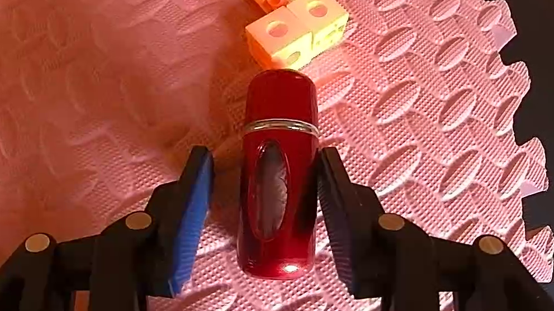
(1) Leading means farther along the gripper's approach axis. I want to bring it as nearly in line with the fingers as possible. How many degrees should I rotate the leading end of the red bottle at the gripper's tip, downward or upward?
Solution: turn it 51° downward
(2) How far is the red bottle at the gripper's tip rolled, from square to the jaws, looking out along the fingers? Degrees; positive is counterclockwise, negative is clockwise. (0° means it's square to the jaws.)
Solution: -3
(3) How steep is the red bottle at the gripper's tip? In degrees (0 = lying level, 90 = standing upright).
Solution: 7°
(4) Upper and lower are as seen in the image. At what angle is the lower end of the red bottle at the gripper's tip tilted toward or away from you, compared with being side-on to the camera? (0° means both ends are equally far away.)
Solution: 7° toward me
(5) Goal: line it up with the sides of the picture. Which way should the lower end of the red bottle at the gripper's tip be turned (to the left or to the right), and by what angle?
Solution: turn it 2° to the right
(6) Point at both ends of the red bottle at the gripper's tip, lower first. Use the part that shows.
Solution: (275, 279) and (282, 70)
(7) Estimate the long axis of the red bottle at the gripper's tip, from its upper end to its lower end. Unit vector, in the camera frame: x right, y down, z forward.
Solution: x=-0.03, y=0.99, z=-0.16
